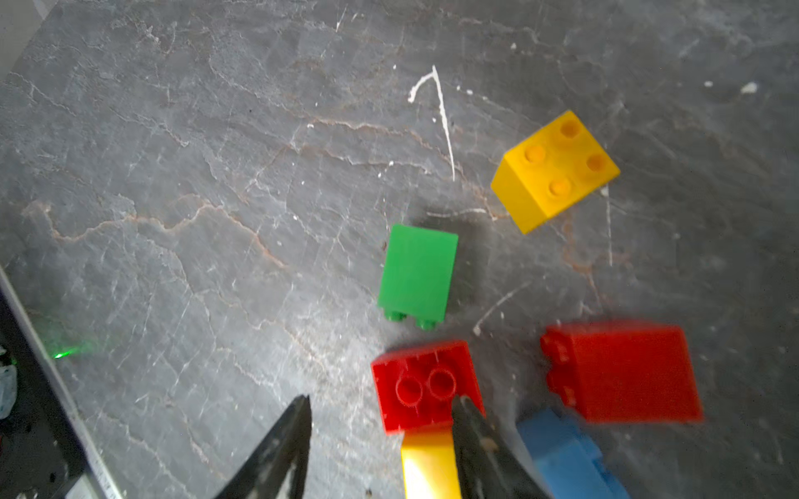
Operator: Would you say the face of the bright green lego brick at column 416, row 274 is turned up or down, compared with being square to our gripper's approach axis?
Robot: Up.
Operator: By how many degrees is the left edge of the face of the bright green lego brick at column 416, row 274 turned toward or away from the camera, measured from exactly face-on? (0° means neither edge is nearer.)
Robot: 6 degrees away from the camera.
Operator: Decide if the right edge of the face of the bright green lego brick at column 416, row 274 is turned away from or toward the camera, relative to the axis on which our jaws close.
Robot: Toward the camera.
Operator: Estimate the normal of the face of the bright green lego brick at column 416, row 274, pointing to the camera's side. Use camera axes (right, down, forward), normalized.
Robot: (-0.17, -0.12, -0.98)
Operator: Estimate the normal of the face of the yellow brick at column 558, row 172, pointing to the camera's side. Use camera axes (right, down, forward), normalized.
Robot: (-0.19, -0.07, -0.98)
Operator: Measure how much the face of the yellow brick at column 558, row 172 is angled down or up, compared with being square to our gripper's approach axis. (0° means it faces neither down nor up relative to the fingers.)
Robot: 30 degrees up.
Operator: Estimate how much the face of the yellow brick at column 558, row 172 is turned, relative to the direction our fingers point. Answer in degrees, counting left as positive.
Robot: 16
